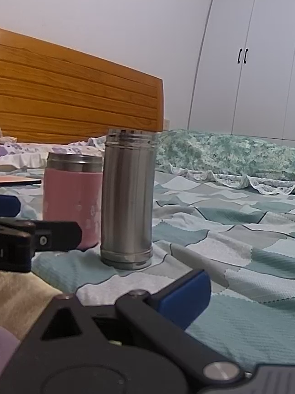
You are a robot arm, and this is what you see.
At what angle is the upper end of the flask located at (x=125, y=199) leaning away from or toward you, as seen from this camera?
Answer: Toward by 7°
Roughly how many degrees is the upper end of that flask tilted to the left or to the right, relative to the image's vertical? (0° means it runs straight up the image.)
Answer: Right by 2°
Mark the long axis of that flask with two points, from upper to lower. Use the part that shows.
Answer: (x=131, y=129) and (x=126, y=270)
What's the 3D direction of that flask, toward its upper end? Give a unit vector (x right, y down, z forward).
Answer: x=0.05, y=-0.99, z=-0.11
